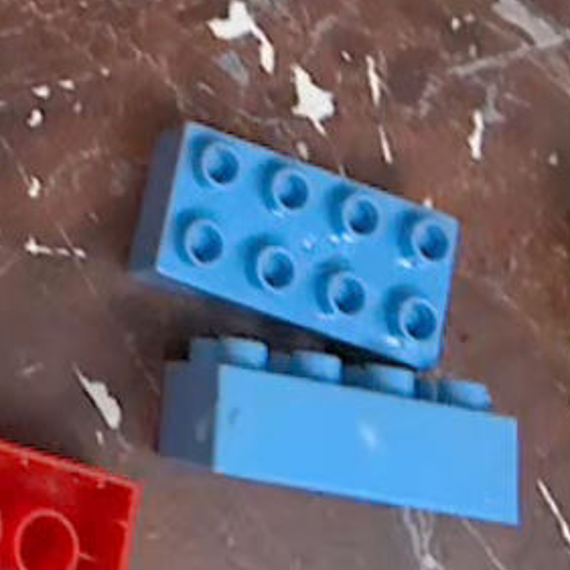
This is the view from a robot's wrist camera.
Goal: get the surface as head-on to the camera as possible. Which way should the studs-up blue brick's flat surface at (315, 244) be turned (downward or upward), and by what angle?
Turn it 6° downward.
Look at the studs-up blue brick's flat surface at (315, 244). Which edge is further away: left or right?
The right edge.
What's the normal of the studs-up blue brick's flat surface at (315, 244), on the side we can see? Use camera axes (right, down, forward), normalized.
[0.45, -0.06, -0.89]
